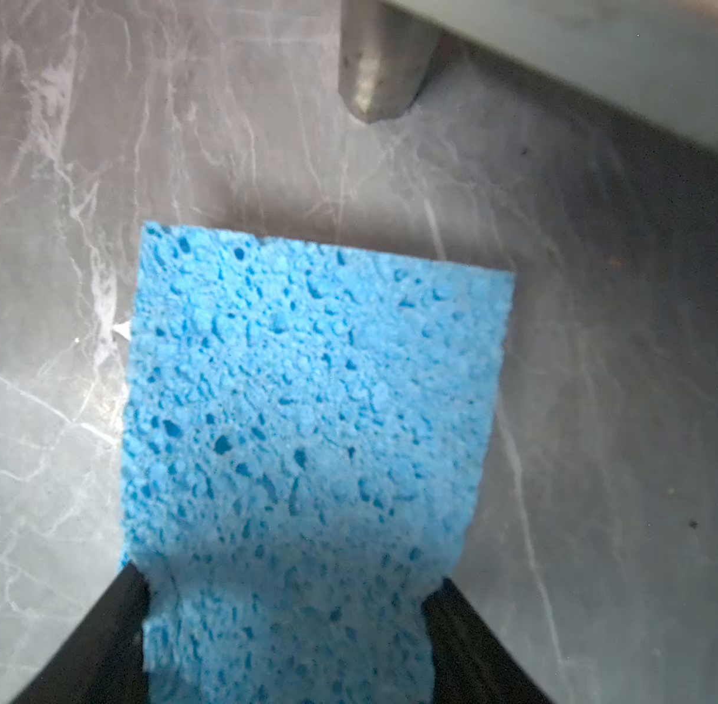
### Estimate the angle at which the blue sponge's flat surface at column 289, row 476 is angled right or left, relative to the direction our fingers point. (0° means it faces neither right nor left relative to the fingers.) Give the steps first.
Normal (right, down, forward): [0.06, 0.02, -1.00]
Fingers: [-0.17, -0.47, 0.87]
Result: 8° left

